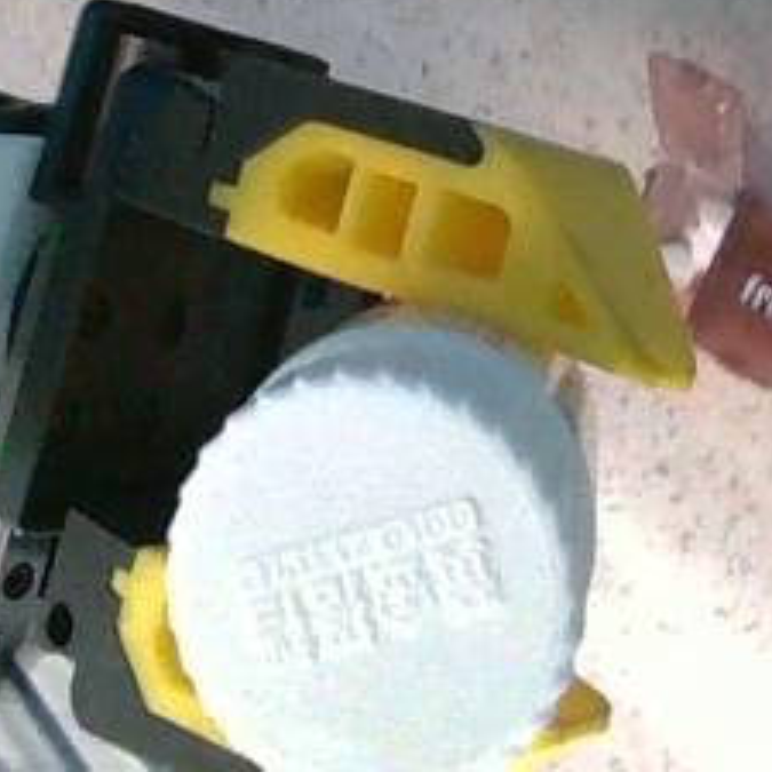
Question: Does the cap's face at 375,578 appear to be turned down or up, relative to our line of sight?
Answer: down

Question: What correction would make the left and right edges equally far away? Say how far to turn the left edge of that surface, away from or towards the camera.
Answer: turn it 13° towards the camera

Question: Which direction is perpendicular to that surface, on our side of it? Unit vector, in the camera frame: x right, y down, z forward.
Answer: x=-0.20, y=0.22, z=-0.95

